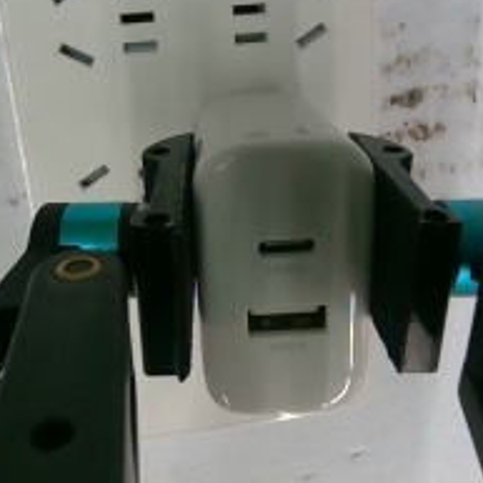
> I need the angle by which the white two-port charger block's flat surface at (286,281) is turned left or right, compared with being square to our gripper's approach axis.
2° right
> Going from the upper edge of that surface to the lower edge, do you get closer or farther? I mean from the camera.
farther
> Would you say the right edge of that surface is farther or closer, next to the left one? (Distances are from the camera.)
farther
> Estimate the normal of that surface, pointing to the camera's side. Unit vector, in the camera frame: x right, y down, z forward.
(0.09, 0.34, -0.94)
